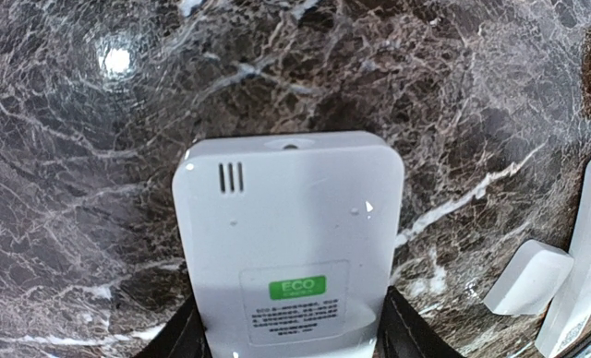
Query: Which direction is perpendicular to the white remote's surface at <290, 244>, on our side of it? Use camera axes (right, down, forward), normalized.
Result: (0.12, 0.35, -0.93)
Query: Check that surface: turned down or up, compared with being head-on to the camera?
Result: down
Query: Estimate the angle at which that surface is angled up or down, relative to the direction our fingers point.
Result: up by 10 deg
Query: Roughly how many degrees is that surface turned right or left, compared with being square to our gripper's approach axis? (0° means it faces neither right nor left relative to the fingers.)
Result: right by 7 deg
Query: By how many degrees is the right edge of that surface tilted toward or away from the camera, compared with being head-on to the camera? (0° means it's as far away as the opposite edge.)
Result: away by 7 deg
